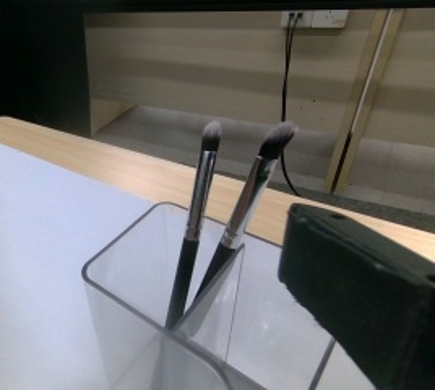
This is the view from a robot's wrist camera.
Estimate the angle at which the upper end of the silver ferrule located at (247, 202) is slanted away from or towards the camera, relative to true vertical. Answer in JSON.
{"direction": "away", "degrees": 15}

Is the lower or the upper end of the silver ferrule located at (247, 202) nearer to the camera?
Upper.

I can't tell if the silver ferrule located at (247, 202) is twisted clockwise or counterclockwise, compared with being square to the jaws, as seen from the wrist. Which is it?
Clockwise.

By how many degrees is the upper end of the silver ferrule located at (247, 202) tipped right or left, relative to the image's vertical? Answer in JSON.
{"direction": "right", "degrees": 24}

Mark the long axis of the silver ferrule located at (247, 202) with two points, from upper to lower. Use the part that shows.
(268, 157) and (227, 246)

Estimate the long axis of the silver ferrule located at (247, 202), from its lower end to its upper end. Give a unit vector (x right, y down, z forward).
[0.33, -0.87, -0.36]

